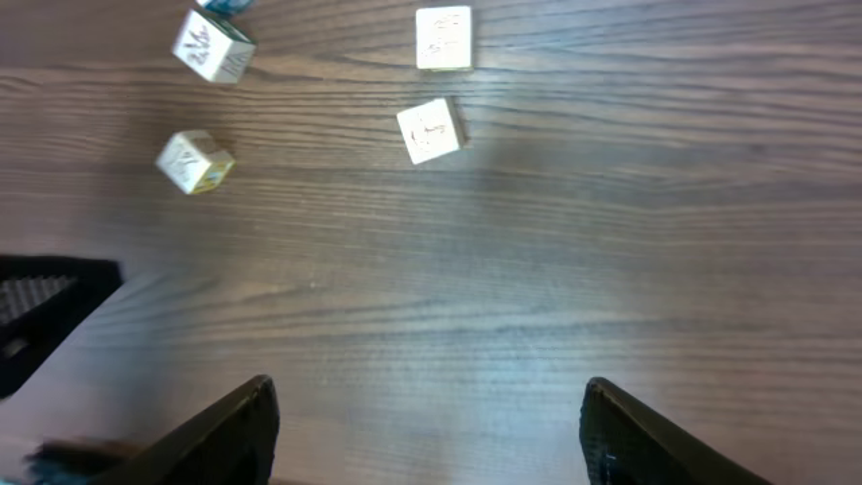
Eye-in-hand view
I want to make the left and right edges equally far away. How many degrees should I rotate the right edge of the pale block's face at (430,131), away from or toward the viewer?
turn it 11 degrees away from the viewer
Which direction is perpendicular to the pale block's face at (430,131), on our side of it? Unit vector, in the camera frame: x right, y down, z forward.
(-0.19, 0.28, -0.94)
